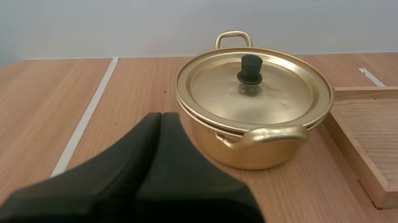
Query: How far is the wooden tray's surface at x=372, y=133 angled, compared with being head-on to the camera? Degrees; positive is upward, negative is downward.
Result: 51
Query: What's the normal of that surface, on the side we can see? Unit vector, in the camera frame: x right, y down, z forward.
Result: x=-0.01, y=-0.77, z=-0.64
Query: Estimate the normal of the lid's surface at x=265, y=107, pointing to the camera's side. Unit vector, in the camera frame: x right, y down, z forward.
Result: x=-0.03, y=-0.79, z=-0.62
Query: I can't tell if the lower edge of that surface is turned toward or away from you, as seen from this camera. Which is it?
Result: Toward.
